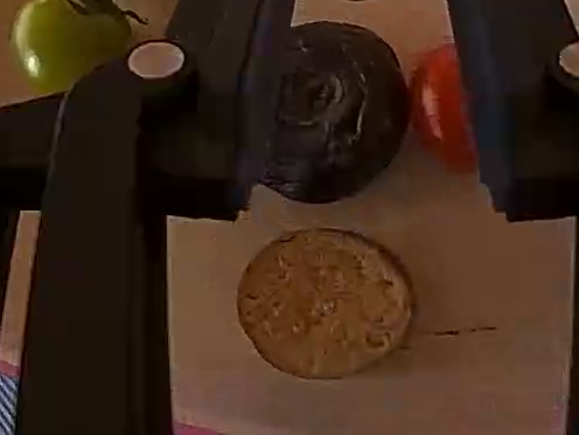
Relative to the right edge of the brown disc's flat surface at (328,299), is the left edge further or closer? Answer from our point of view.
further

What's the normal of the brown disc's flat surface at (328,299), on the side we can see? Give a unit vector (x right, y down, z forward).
x=-0.20, y=-0.06, z=-0.98

